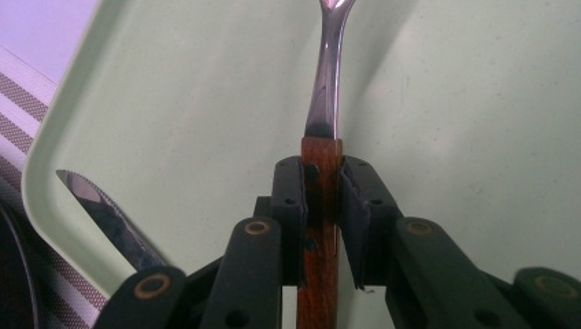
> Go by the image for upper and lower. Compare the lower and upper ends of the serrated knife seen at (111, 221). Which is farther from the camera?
the upper end
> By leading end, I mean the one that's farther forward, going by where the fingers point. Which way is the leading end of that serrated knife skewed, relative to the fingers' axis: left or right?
left
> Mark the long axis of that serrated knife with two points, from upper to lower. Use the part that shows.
(63, 166) and (155, 271)
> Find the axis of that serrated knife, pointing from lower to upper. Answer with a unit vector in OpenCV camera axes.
[-0.74, -0.63, 0.24]
